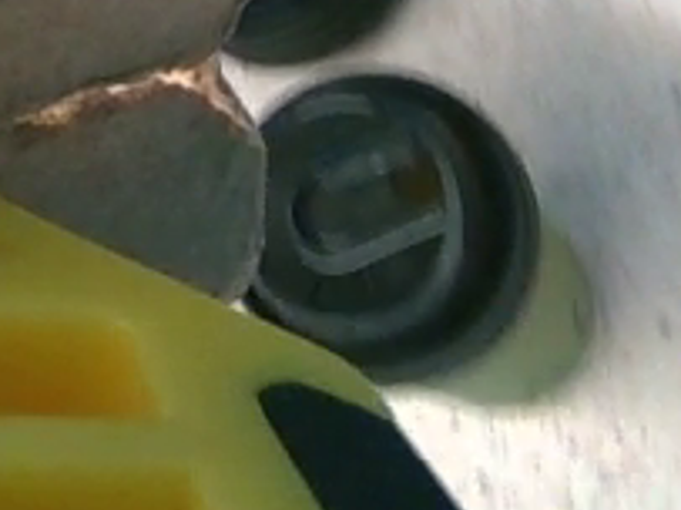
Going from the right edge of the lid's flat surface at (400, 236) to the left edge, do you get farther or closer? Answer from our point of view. Farther
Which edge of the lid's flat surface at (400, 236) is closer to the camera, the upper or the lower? Lower
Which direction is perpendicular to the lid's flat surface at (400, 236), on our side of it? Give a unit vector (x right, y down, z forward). [-0.38, -0.24, -0.89]
